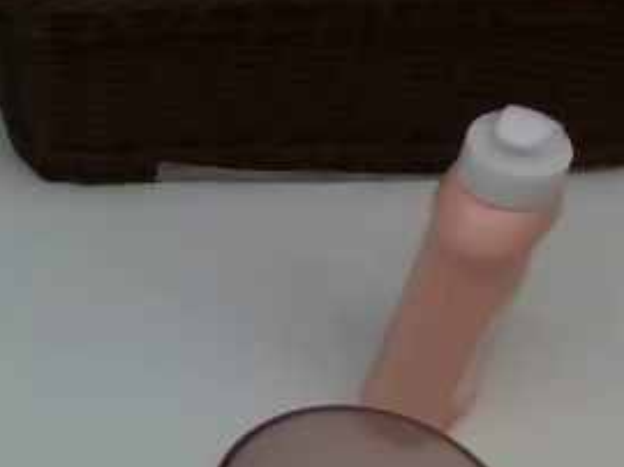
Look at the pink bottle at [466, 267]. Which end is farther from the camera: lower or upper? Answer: lower
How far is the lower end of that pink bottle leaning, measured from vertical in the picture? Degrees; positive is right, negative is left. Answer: -24
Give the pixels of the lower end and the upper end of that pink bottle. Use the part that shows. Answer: [400, 415] and [535, 111]
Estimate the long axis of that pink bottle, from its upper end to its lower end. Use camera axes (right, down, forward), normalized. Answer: [-0.20, 0.71, 0.67]
